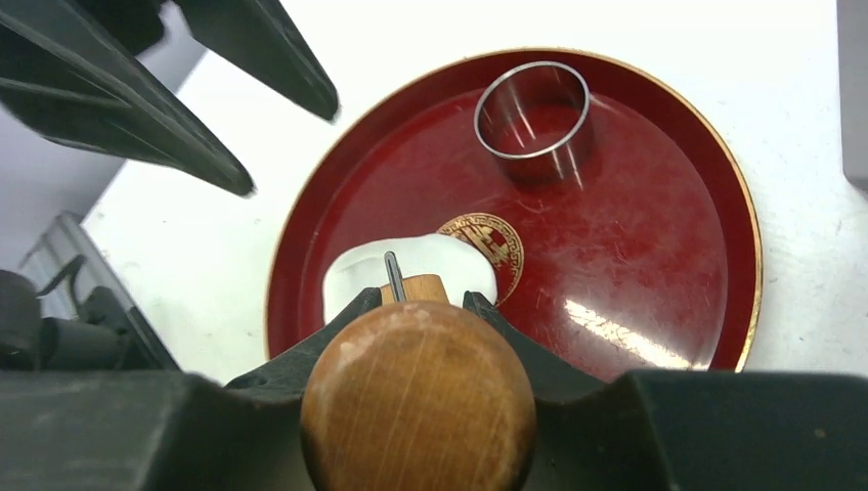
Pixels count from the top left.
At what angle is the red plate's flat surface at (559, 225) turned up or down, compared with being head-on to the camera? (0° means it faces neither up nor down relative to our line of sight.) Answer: 24° up.
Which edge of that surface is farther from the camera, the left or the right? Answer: Left.
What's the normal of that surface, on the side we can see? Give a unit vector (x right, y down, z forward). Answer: [-0.43, -0.36, -0.83]
